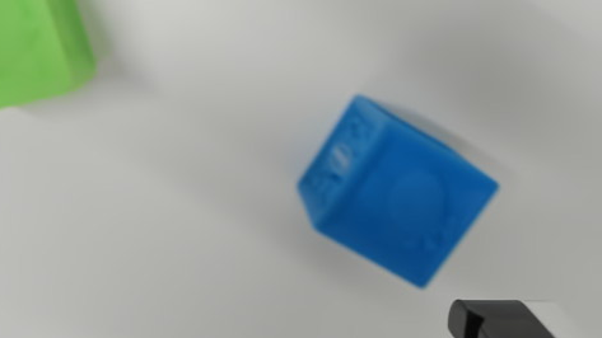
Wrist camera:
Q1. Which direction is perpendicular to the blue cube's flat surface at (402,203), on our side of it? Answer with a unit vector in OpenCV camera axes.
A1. (0.13, 0.27, -0.95)

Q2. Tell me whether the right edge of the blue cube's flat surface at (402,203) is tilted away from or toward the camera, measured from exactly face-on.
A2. Away.

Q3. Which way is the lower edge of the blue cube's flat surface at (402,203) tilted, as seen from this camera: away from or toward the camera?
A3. Away.

